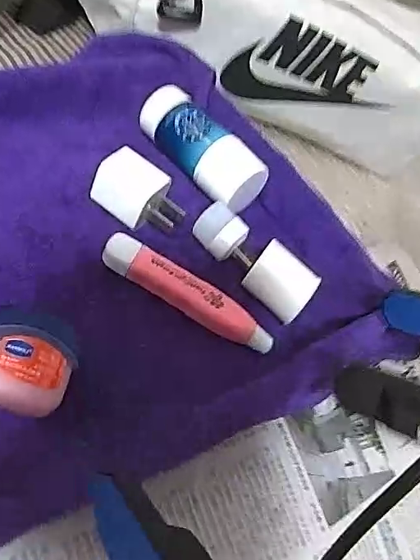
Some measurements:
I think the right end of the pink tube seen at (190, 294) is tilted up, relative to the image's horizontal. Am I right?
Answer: No
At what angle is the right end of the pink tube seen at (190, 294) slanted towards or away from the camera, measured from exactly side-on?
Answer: Away from the camera by 6°
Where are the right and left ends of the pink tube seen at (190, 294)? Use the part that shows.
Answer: (271, 347) and (106, 244)
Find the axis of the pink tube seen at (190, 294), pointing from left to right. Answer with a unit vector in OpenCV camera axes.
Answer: (0.86, 0.50, 0.13)
